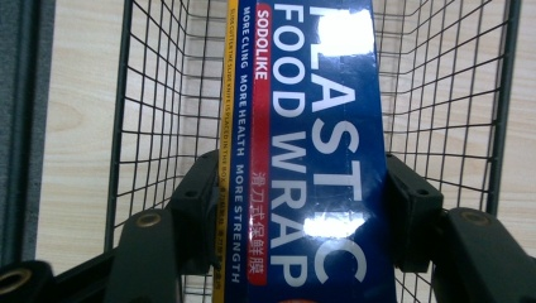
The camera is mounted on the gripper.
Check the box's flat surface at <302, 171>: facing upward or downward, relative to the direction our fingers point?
Upward.
